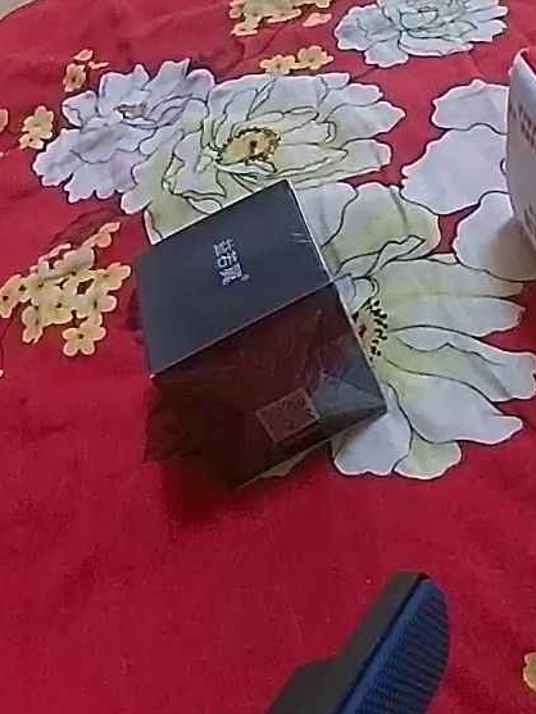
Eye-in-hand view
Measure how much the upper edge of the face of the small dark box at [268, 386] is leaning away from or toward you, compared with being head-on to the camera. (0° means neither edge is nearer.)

40° toward

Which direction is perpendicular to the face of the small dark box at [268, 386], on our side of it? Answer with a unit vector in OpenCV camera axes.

x=0.22, y=0.60, z=-0.77

